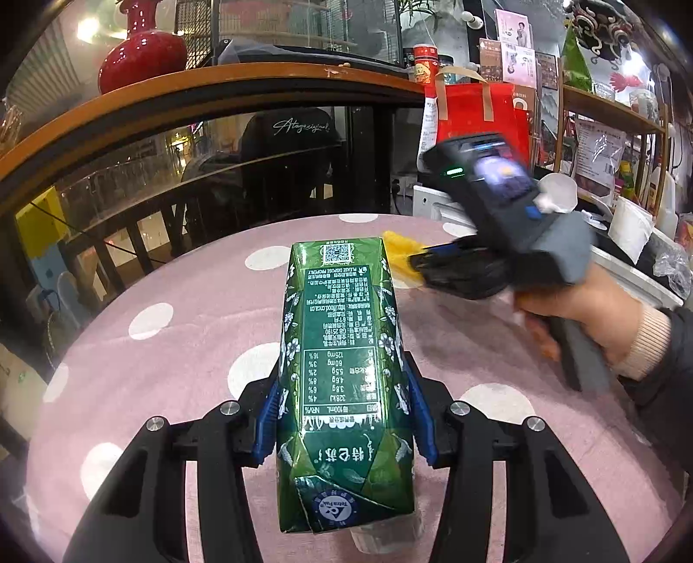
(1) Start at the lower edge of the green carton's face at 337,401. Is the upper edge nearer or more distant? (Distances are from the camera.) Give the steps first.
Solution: Normal (right, down, forward): [-0.06, -0.57, -0.82]
Result: more distant
